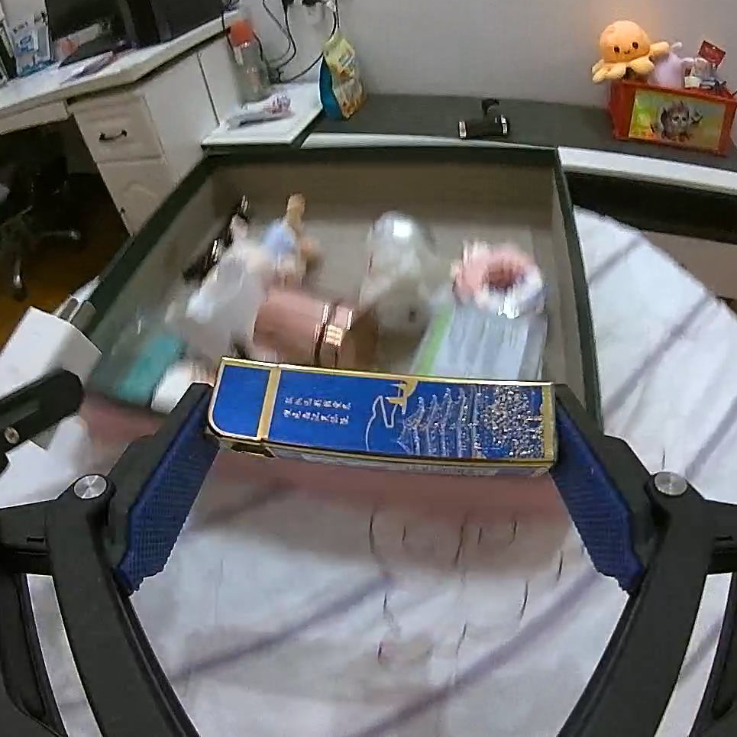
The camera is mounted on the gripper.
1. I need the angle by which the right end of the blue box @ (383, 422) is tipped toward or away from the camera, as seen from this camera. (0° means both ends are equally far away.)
4 degrees toward
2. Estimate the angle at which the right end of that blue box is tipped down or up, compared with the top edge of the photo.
7 degrees down
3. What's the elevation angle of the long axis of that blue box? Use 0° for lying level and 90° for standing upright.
7 degrees
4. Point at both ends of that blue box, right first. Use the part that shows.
(556, 436) and (211, 393)
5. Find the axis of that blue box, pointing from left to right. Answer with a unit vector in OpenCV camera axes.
(0.99, 0.12, -0.11)
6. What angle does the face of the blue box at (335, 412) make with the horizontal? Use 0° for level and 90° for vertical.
12 degrees
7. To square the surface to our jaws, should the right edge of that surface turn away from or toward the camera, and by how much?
Turn it 1 degree away from the camera
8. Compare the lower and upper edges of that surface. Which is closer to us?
Lower
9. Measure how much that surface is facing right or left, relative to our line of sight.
5 degrees left
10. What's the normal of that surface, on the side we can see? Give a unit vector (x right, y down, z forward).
(-0.03, -0.42, -0.91)
